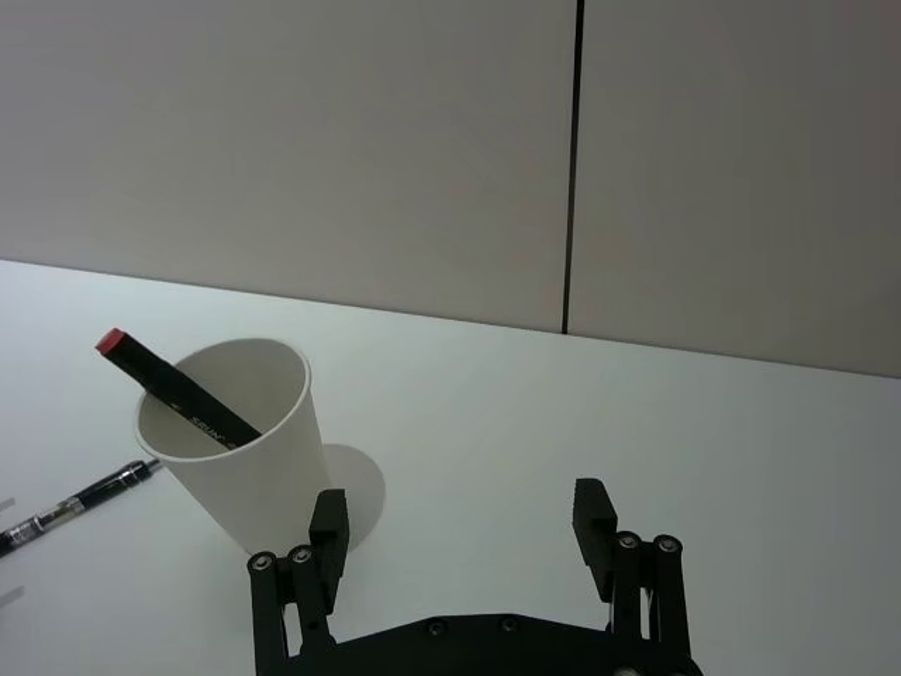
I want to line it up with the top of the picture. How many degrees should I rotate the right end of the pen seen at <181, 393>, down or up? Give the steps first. Ends: right <252, 445>; left <105, 337>
Result: turn it 36° up
